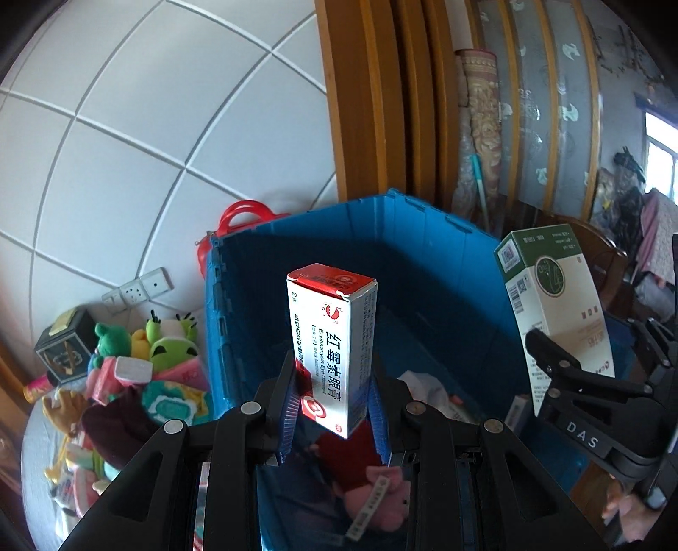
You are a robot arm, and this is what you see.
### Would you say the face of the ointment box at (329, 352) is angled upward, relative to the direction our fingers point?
No.

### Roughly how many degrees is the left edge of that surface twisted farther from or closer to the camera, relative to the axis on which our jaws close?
Farther by 29°.

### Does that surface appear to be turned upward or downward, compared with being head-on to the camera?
Down.

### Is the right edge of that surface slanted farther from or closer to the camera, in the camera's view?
Closer.

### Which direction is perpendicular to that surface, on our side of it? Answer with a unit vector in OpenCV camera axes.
(-0.47, 0.30, -0.83)

